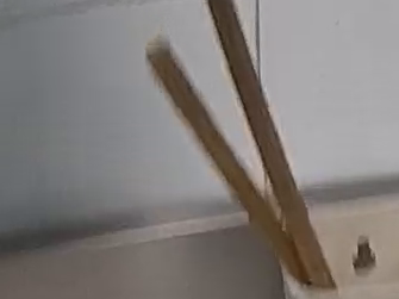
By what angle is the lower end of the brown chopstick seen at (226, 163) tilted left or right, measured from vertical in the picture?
34° right
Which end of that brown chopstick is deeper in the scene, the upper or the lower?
lower
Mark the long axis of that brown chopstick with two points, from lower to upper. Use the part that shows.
(309, 281) and (150, 42)
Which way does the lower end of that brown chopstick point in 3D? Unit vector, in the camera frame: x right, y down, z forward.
[0.54, 0.74, 0.40]
